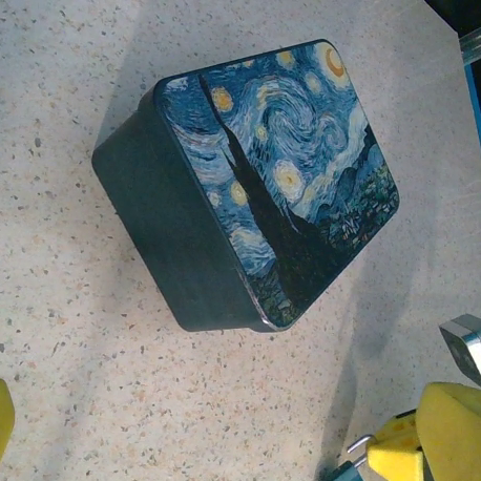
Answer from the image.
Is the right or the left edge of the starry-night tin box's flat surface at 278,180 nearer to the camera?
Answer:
left
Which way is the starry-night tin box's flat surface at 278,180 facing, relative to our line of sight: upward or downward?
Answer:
up
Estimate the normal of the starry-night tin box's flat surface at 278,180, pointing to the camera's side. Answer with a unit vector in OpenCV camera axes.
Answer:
(0.67, -0.20, -0.71)
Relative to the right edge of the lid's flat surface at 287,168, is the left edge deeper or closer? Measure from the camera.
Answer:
closer
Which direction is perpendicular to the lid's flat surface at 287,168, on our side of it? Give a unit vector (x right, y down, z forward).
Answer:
(0.67, -0.20, -0.71)
